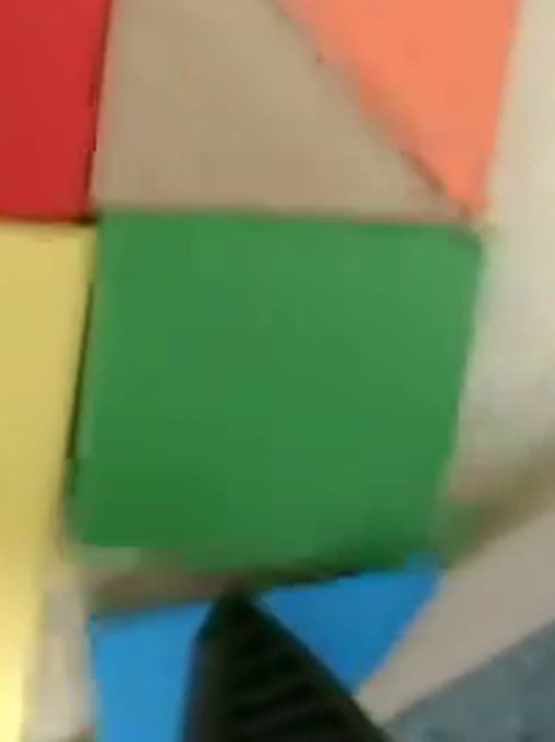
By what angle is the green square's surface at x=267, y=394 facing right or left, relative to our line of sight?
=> Right by 12 degrees
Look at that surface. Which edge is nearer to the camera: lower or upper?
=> Upper
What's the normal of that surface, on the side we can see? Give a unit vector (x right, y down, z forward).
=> [0.22, 0.20, -0.96]
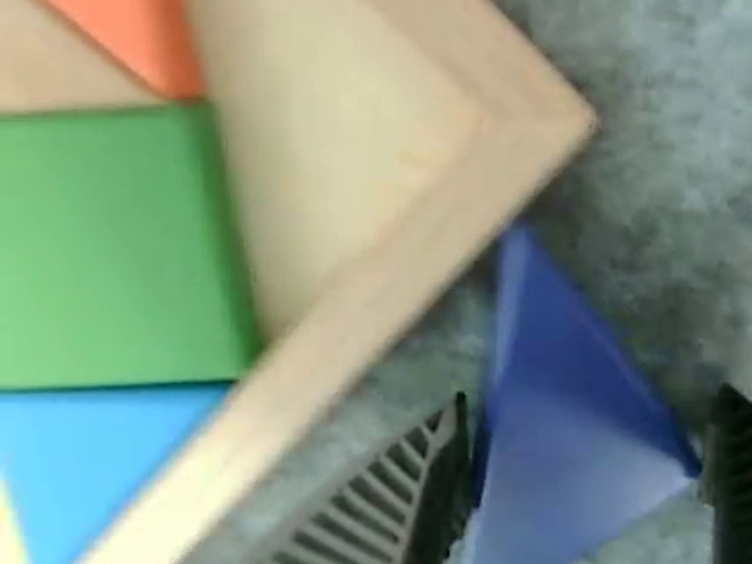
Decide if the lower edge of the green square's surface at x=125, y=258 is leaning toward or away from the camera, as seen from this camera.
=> Away
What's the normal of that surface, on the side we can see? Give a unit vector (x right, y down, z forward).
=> [-0.19, 0.35, -0.91]
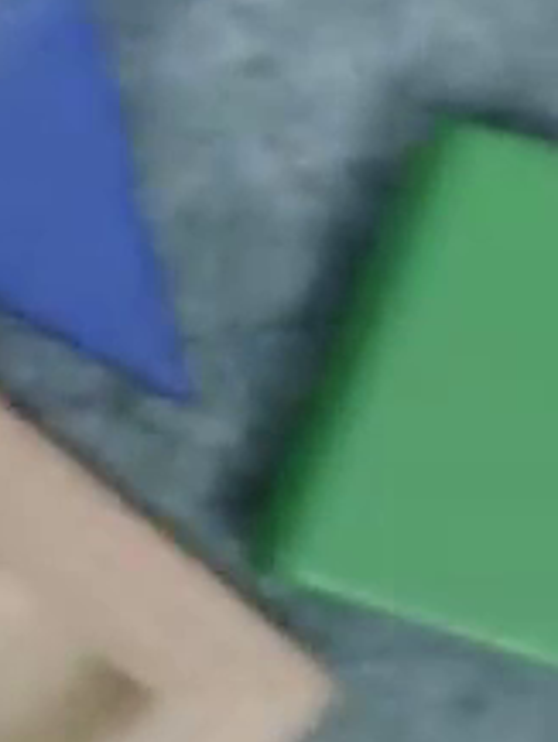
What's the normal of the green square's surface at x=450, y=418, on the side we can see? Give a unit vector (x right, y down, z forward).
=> [0.28, 0.10, -0.95]
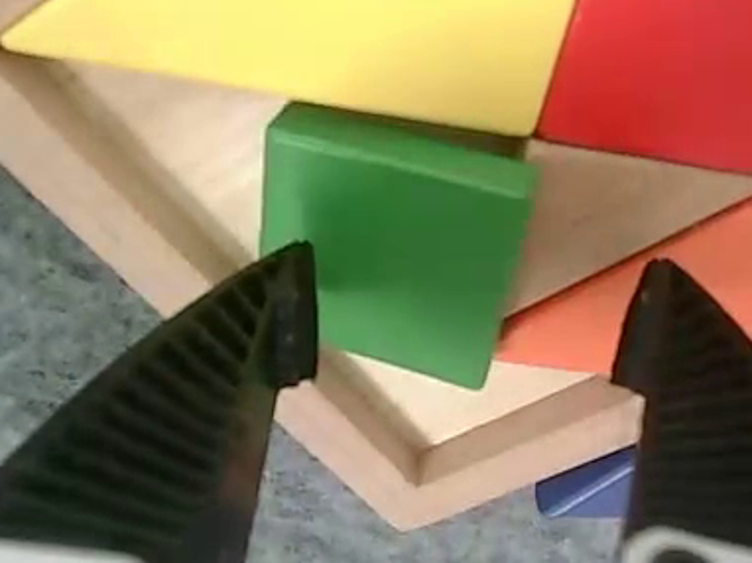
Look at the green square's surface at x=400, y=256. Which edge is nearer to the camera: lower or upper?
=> Upper
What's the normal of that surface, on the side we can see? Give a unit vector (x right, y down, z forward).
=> [-0.20, 0.64, -0.74]
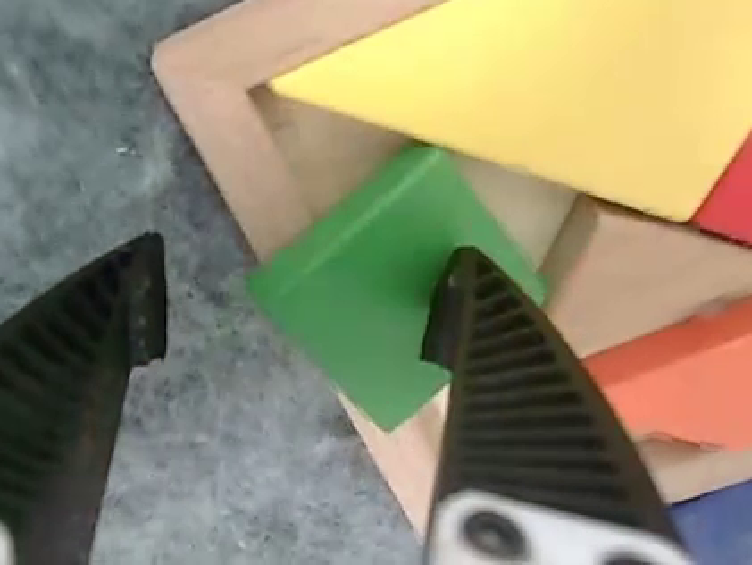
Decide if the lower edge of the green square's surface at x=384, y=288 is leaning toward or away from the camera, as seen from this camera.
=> Away
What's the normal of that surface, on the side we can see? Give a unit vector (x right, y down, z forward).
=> [0.36, 0.50, -0.79]
